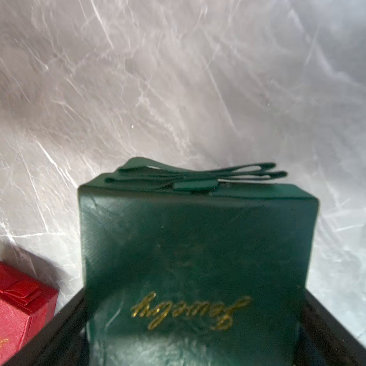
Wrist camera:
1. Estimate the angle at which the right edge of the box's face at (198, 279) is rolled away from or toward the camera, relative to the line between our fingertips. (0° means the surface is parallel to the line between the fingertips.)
1 deg toward the camera.
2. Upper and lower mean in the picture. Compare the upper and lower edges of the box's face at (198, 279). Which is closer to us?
The upper edge.
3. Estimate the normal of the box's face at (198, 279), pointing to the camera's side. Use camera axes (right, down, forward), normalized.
x=-0.07, y=0.20, z=-0.98
